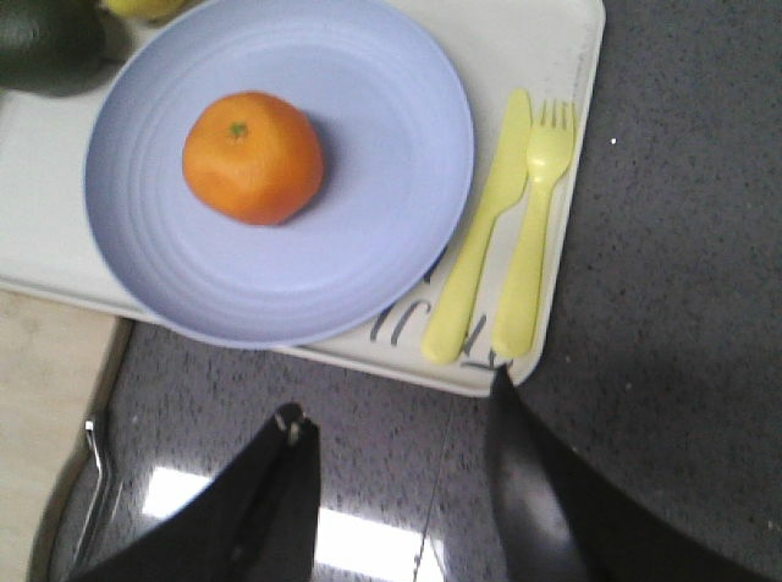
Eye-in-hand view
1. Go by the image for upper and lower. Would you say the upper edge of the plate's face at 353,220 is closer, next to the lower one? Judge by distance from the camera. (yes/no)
no
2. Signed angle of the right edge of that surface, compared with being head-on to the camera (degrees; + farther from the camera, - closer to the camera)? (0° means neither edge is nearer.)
-10
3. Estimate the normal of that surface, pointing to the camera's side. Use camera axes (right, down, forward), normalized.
(-0.11, -0.22, -0.97)
